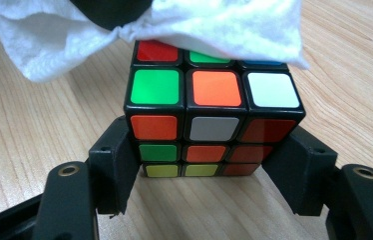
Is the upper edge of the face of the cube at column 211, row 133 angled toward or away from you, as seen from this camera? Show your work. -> Normal (right, down, forward): (0.03, 0.78, -0.62)
Result: Toward.
